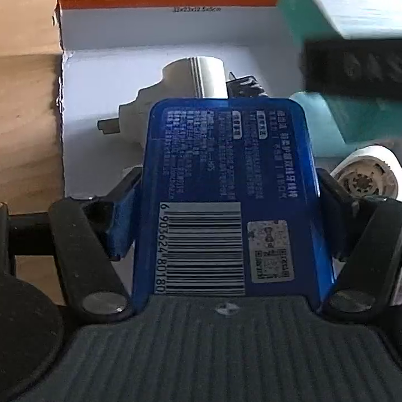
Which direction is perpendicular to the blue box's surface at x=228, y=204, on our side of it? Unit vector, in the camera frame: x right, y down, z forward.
x=-0.02, y=-0.47, z=-0.88

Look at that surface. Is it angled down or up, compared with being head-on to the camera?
up

